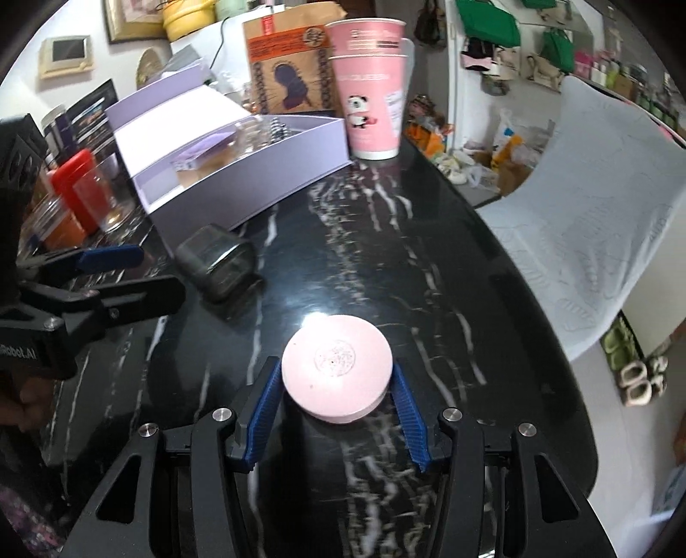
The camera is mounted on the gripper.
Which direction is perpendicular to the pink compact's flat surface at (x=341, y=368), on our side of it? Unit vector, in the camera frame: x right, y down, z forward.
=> [-0.11, -0.66, -0.74]
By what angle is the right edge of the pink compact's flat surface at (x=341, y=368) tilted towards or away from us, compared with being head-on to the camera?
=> towards by 7°
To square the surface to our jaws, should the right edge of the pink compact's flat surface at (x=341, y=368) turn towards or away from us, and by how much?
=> turn it away from us by 7°
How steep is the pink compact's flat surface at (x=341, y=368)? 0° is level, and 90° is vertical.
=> 1°
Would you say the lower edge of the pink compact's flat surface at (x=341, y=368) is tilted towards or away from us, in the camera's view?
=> towards
